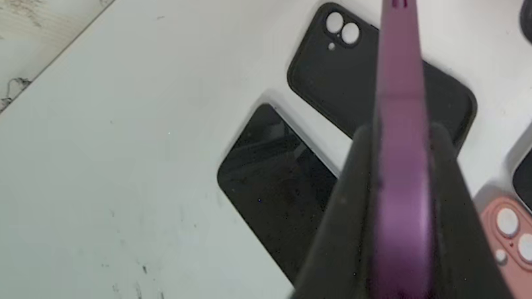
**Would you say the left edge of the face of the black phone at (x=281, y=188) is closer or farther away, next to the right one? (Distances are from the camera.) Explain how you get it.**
Normal (right, down, forward): x=-0.57, y=0.06, z=-0.82
Result: farther away

